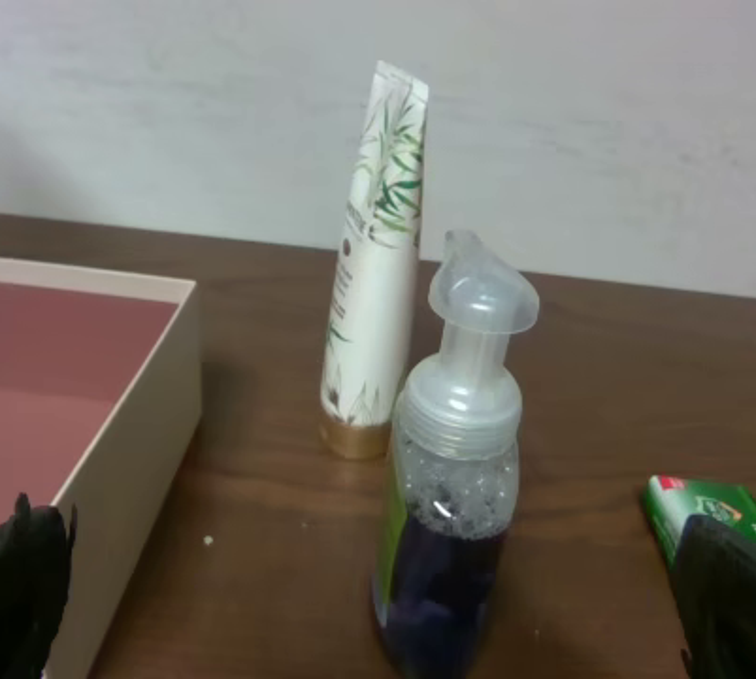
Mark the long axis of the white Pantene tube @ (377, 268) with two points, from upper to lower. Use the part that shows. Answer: (402, 65) and (353, 458)
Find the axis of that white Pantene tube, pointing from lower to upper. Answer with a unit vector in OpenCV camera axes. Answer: (0.12, -0.88, -0.47)
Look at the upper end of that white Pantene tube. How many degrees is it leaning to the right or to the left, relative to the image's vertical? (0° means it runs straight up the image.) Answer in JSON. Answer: {"direction": "right", "degrees": 7}
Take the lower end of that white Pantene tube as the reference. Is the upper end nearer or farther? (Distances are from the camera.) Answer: nearer
